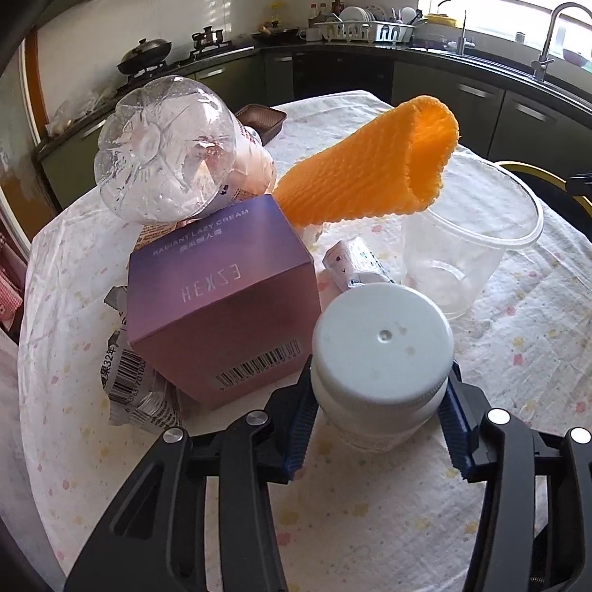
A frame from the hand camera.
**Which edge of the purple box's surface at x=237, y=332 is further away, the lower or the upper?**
lower

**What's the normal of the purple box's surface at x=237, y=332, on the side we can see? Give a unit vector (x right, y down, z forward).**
(0.37, 0.68, -0.64)

